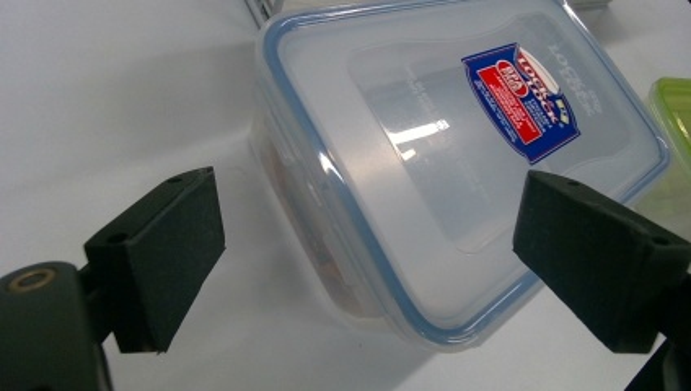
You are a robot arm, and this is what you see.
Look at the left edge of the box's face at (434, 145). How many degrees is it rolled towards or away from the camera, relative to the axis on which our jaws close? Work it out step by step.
Normal (right, down, forward): (0.34, -0.32, -0.89)
Line between the fingertips: (1.00, 0.00, 0.00)
Result: towards by 20 degrees
